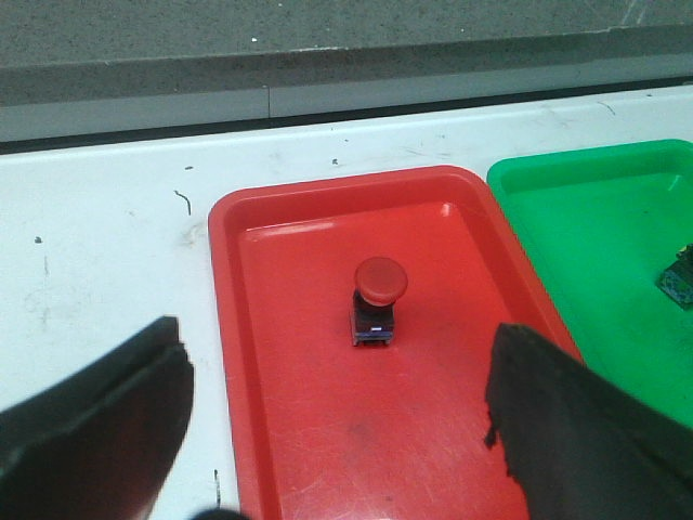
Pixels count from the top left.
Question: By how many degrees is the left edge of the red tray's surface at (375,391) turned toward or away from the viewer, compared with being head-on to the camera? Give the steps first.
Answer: Normal (right, down, forward): [0.08, -0.59, -0.81]
Result: 8 degrees toward the viewer

